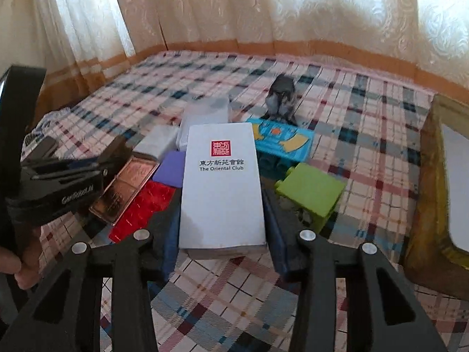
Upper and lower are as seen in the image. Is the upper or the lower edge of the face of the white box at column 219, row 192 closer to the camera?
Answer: The lower edge
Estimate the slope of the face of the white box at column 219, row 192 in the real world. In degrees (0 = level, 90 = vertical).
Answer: 13°
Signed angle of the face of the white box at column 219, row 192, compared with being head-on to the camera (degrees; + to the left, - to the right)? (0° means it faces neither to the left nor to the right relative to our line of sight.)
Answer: 5
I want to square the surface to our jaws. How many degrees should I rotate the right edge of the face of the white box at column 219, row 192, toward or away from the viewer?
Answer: Turn it away from the viewer by 4°
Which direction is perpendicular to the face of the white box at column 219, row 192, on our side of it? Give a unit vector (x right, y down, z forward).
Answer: x=-0.02, y=-0.46, z=-0.89
